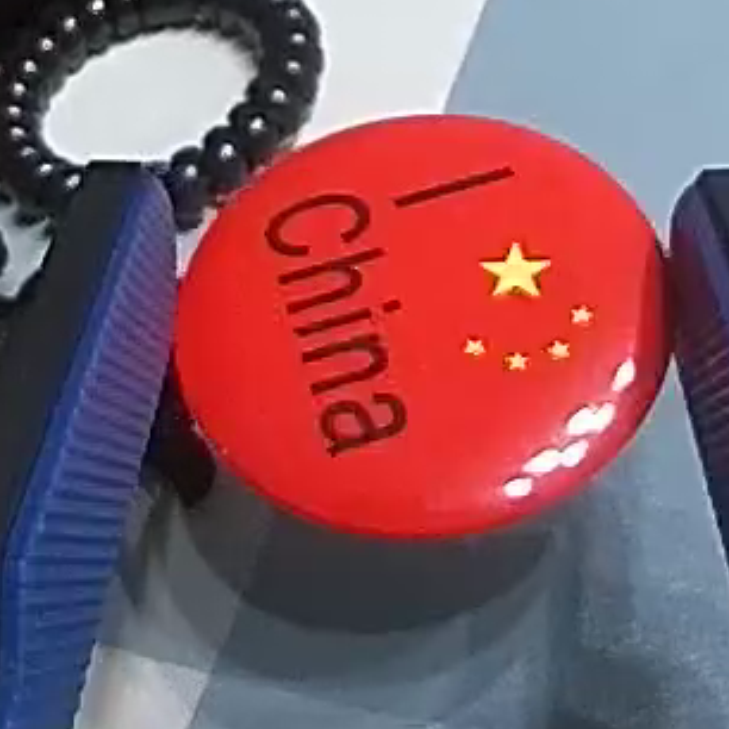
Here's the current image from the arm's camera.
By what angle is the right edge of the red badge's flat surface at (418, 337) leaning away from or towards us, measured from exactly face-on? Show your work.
Normal (right, down, forward): (-0.12, -0.48, -0.87)
Result: 6 degrees towards us.
